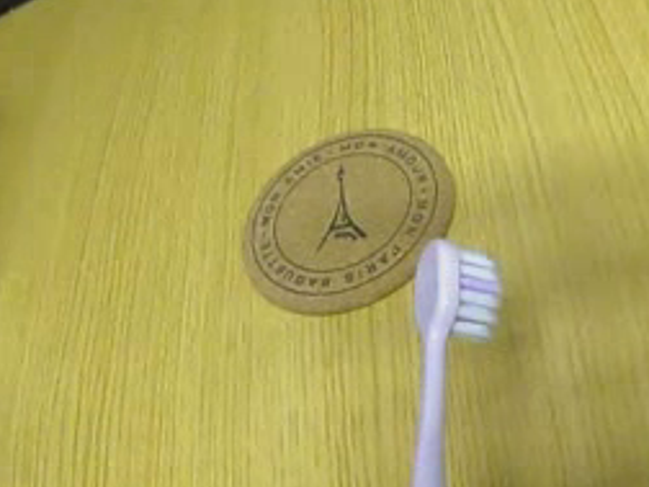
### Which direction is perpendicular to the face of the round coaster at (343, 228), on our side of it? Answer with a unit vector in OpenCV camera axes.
[-0.41, -0.55, -0.73]

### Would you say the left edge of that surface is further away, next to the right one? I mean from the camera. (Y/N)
Y

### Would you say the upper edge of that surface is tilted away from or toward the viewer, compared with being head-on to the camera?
away from the viewer

